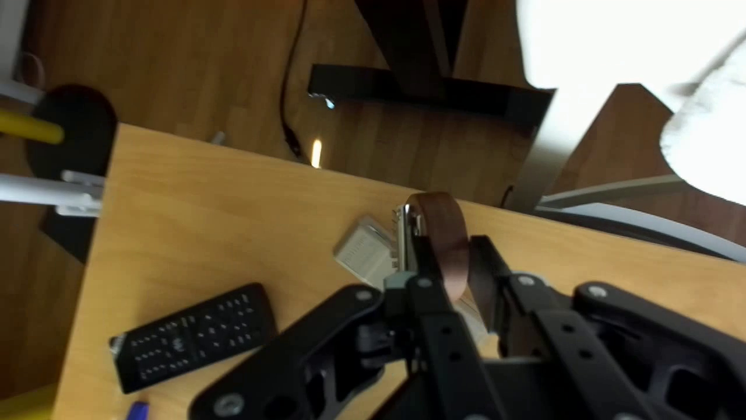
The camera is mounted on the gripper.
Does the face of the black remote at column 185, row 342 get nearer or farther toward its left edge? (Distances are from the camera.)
Farther
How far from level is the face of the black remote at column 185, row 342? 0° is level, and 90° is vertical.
2°
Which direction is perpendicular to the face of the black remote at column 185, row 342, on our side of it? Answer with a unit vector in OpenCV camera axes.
x=-0.24, y=-0.05, z=-0.97
